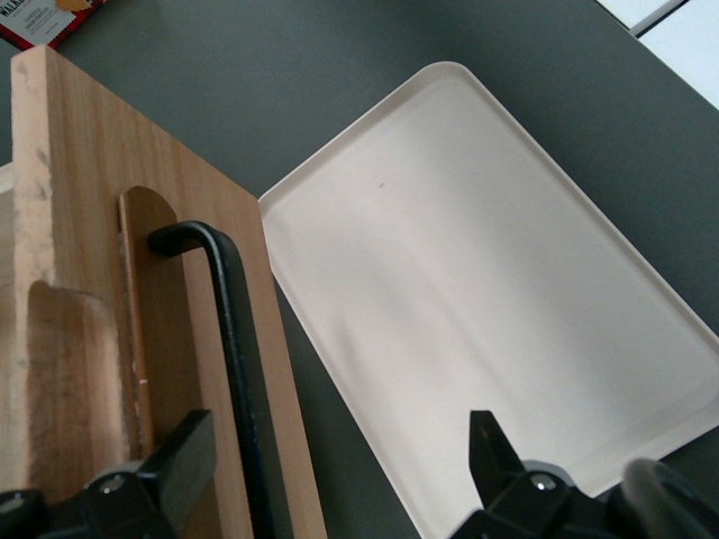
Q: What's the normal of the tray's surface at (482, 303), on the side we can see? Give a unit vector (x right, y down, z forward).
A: [-0.32, -0.20, -0.93]
